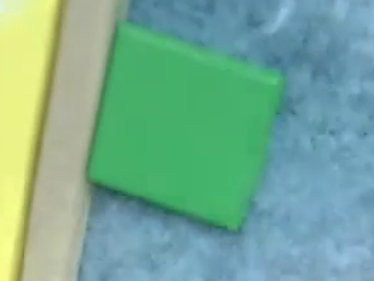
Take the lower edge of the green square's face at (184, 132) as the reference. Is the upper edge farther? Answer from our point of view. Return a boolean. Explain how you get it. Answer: Normal (right, down, forward): x=-0.29, y=0.15, z=-0.95
Result: false
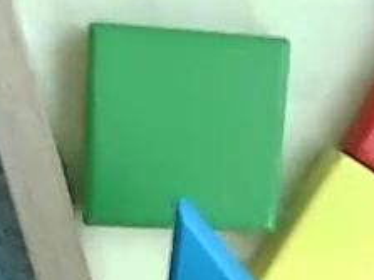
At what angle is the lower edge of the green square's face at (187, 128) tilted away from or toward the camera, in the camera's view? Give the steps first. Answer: Normal (right, down, forward): x=0.14, y=0.08, z=-0.99
Result: 4° away from the camera
